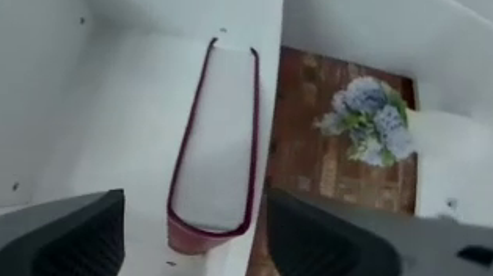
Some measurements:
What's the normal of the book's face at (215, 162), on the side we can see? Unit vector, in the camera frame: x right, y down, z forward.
(0.22, -0.46, -0.86)
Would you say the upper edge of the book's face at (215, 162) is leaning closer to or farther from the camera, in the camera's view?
Farther
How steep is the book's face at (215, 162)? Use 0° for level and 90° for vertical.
88°
